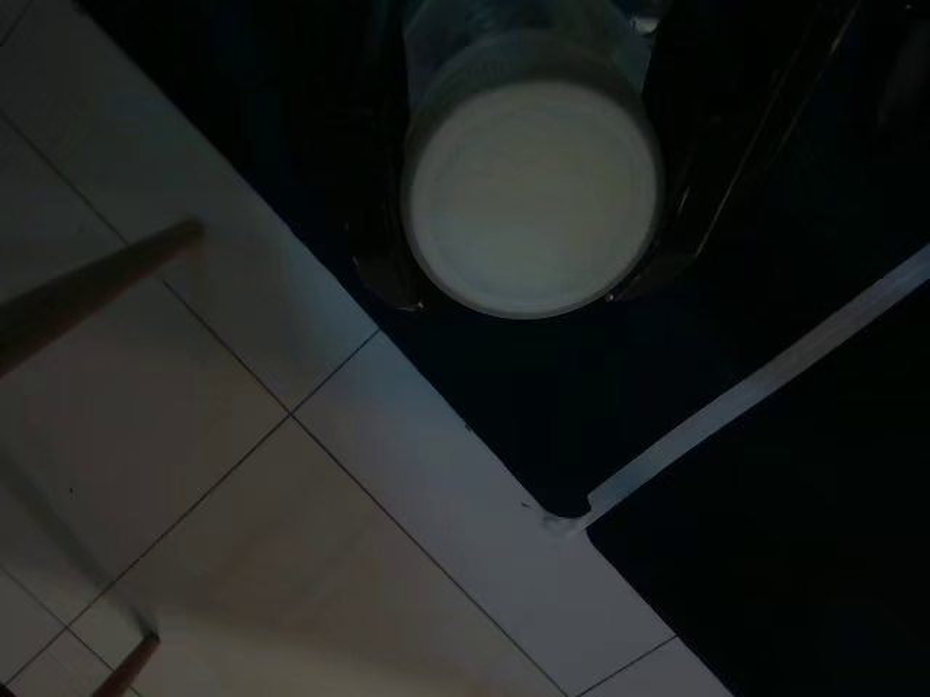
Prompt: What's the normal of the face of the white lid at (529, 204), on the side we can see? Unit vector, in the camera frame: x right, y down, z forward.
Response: (0.01, 0.56, -0.83)

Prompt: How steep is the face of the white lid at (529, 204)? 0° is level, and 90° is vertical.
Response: 23°

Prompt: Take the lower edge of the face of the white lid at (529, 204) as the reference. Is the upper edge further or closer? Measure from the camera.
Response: closer

